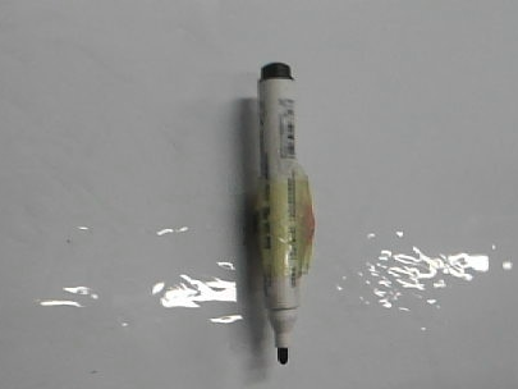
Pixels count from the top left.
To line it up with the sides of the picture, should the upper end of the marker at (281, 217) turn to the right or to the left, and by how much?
Turn it 2 degrees right

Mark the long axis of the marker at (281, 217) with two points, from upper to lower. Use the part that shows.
(276, 63) and (286, 363)

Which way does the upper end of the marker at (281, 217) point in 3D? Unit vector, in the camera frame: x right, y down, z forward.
(-0.04, -1.00, 0.02)

